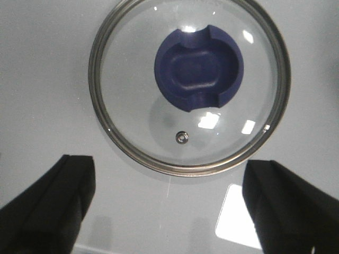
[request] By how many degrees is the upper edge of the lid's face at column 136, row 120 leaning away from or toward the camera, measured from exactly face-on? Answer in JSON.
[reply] {"direction": "toward", "degrees": 1}
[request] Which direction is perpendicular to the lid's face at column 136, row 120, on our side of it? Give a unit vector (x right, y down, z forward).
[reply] [0.05, 0.05, -1.00]
